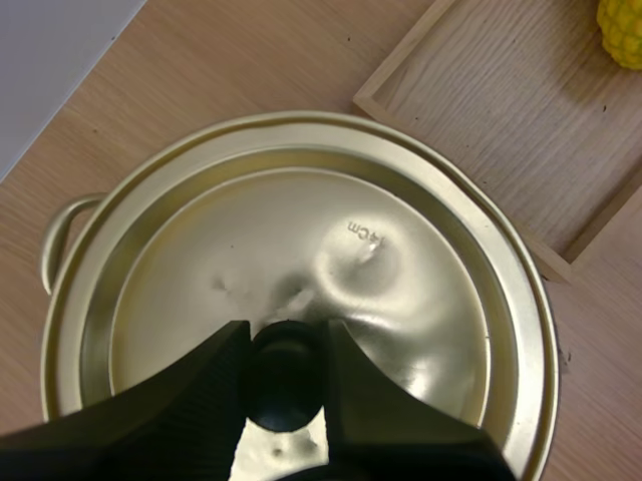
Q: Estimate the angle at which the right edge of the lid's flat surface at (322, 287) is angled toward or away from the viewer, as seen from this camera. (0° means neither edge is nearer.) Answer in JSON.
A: {"direction": "toward", "degrees": 4}
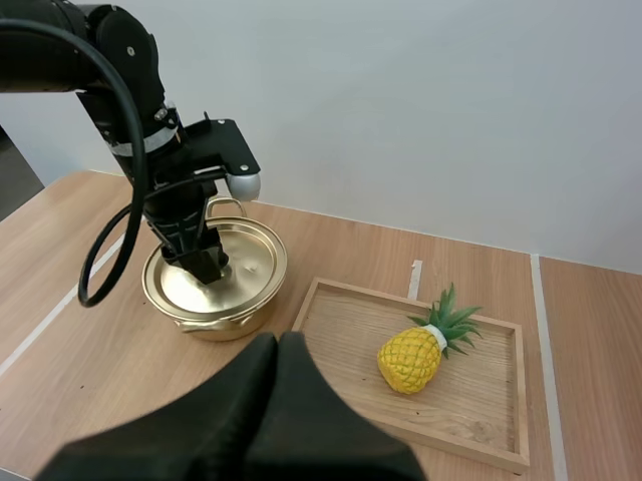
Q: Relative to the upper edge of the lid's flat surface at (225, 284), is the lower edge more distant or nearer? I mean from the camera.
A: nearer
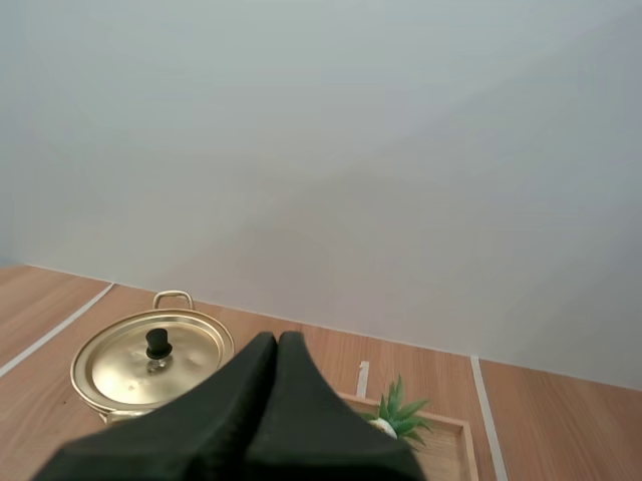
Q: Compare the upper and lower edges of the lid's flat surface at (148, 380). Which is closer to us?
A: lower
